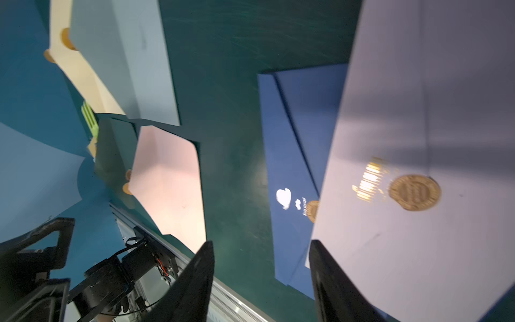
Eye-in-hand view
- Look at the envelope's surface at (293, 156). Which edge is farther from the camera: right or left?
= Left.
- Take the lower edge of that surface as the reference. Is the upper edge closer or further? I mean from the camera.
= Closer.
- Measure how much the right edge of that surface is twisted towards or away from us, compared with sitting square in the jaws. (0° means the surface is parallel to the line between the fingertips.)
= Towards by 34 degrees.
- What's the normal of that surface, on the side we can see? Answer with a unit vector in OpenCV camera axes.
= [-0.56, 0.35, -0.75]
